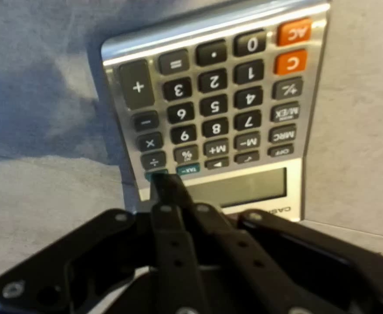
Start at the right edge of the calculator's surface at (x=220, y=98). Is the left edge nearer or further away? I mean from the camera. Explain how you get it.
Normal (right, down, forward): x=0.23, y=0.62, z=-0.75
Result: nearer
